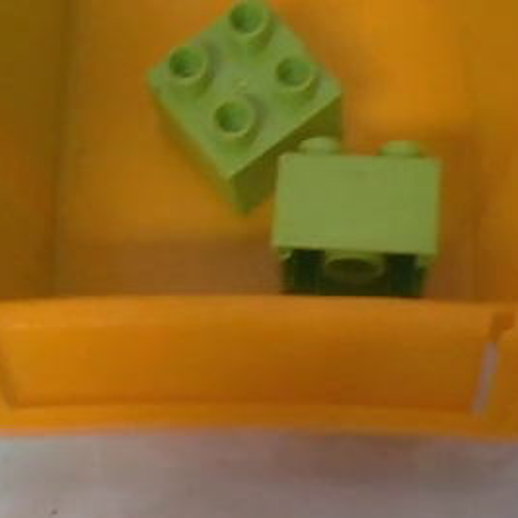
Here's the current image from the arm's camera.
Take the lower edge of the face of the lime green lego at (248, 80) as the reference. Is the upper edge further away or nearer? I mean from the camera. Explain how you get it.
Normal (right, down, forward): x=-0.09, y=-0.37, z=-0.93
Result: Further away.
